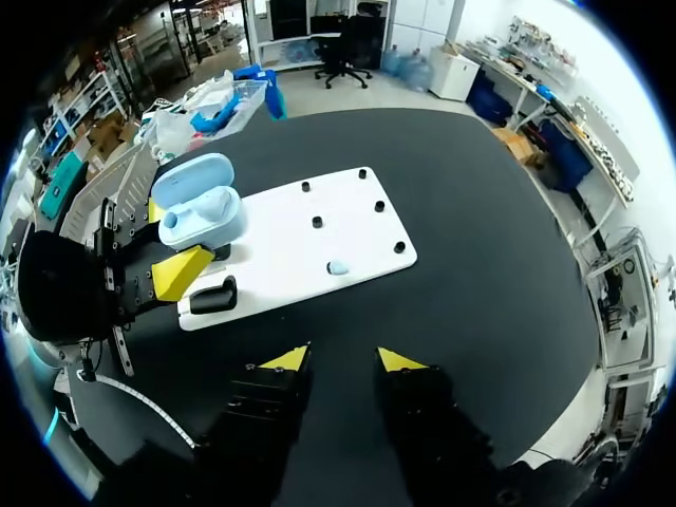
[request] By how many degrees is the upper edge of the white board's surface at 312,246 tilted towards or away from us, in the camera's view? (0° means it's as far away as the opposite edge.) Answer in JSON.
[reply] {"direction": "away", "degrees": 27}
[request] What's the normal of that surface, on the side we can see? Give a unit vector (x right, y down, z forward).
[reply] (0.01, -0.42, -0.91)
